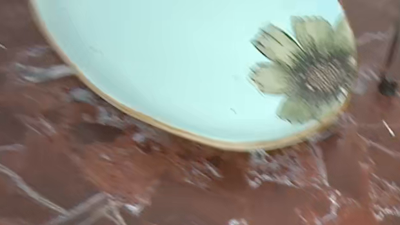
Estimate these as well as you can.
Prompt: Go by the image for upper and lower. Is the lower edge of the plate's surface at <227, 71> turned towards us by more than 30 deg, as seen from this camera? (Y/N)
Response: Y

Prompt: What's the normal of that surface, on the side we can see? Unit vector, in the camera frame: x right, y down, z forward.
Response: (0.00, -0.70, -0.71)

